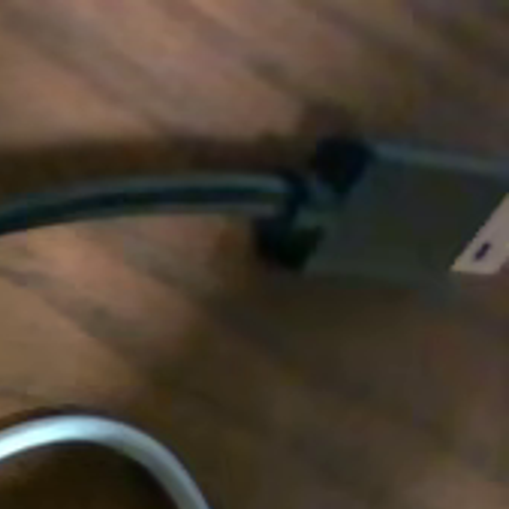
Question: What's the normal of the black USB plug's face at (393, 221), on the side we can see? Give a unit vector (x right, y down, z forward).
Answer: [0.72, 0.41, -0.56]

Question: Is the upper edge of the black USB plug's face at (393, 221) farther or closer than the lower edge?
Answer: closer

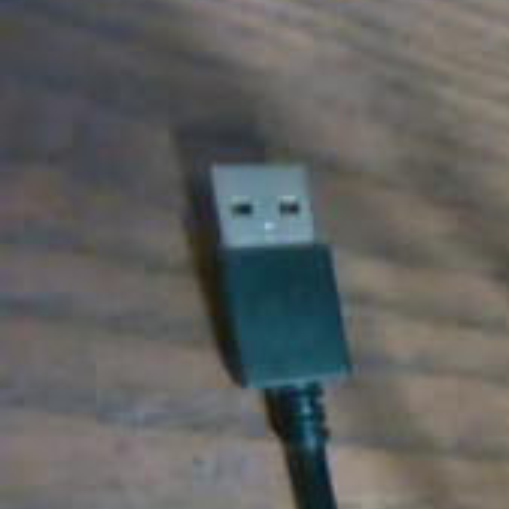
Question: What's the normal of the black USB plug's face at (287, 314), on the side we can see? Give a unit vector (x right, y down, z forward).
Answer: [0.24, -0.16, -0.96]

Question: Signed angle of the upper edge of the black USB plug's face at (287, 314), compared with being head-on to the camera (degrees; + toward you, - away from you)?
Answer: -7

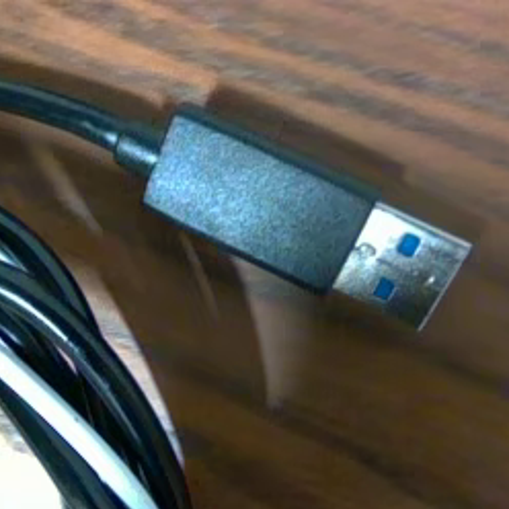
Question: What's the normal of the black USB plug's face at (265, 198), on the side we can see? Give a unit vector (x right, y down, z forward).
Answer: [-0.11, 0.02, -0.99]

